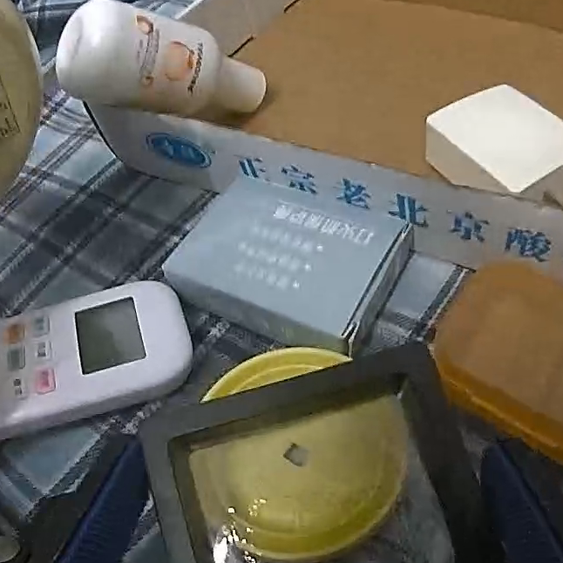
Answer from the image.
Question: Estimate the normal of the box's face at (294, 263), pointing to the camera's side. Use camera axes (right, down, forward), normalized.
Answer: x=-0.20, y=-0.58, z=-0.79

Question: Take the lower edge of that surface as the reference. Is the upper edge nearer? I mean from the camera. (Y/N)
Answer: N

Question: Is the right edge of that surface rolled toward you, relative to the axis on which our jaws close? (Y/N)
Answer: Y

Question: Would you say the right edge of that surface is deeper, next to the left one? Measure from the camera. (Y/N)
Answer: N

